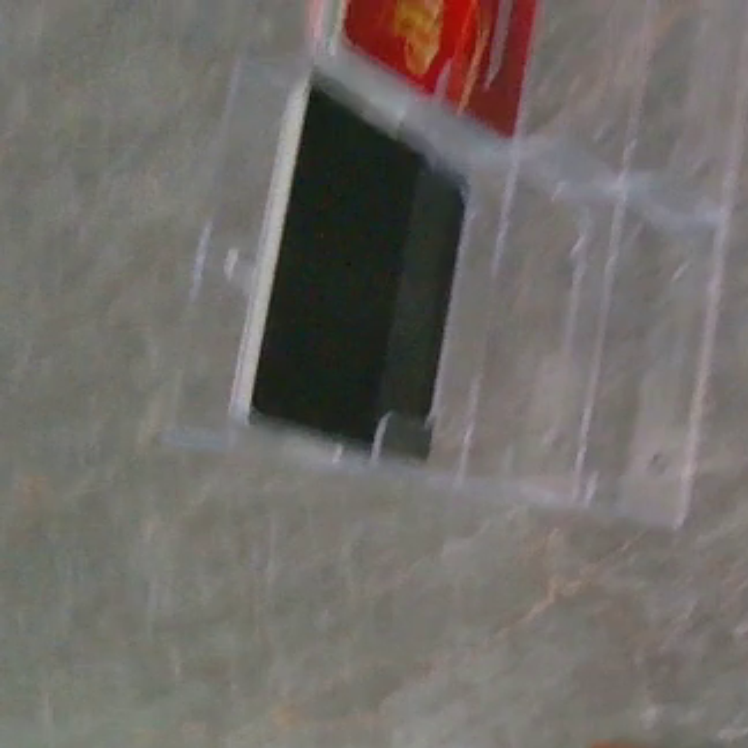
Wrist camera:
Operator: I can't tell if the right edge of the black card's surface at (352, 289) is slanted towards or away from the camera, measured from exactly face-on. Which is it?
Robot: away
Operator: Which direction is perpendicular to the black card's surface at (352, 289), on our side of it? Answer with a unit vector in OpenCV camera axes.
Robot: (0.56, -0.04, -0.83)
